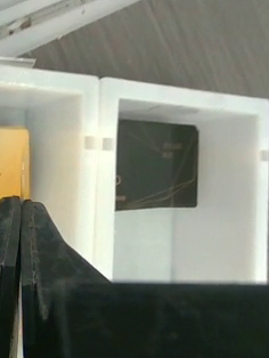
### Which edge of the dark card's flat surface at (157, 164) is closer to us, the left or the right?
The left edge.

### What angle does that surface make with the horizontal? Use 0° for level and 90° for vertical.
1 degree.

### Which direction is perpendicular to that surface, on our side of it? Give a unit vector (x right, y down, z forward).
[0.54, 0.02, -0.84]

